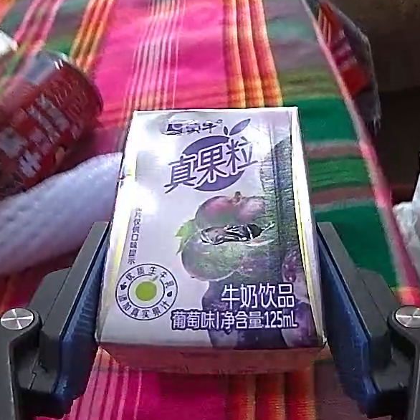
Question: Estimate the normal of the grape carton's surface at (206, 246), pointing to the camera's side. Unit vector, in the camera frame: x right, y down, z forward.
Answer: [-0.06, -0.50, -0.86]

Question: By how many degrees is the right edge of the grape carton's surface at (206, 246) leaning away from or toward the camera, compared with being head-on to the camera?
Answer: 4° toward

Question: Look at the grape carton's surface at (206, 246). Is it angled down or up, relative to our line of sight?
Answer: Up

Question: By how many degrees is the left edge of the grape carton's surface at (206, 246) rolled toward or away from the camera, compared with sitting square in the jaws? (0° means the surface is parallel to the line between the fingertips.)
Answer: 4° away

